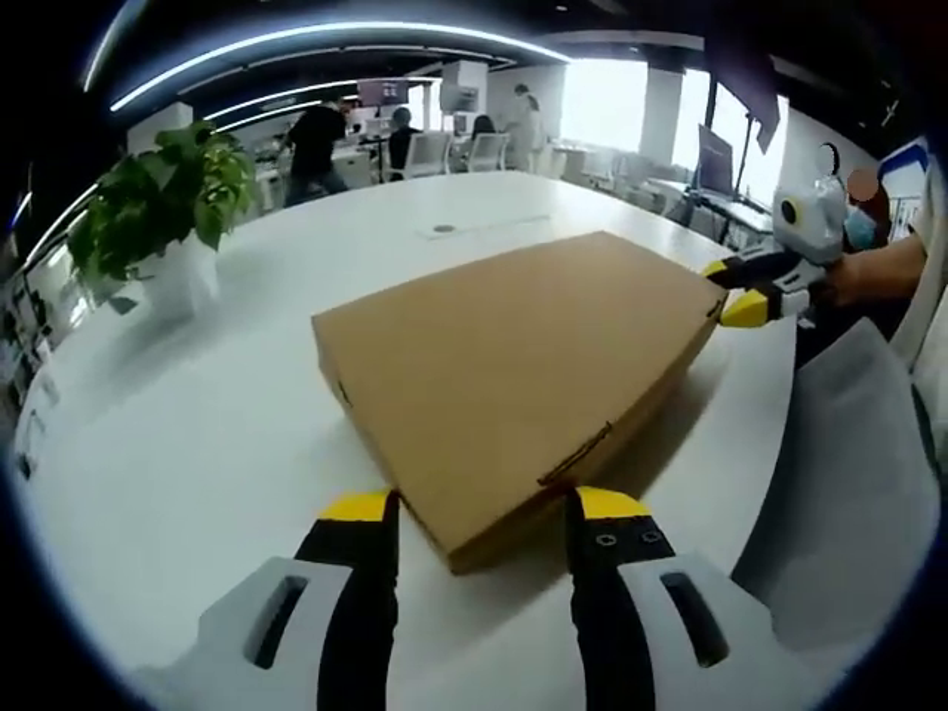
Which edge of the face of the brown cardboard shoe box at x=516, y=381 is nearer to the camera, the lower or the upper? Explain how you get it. Normal (right, down, forward): (0.01, -0.75, -0.66)
Result: Lower
